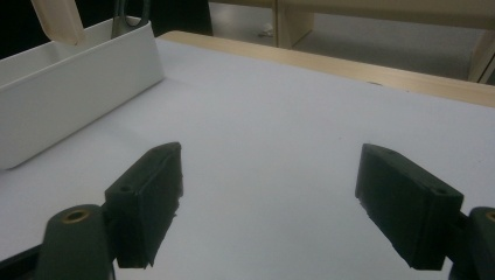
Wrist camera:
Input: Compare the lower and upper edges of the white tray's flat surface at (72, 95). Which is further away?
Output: the lower edge
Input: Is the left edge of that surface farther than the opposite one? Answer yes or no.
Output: no
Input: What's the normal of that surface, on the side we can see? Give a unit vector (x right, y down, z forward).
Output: (0.79, 0.38, -0.49)
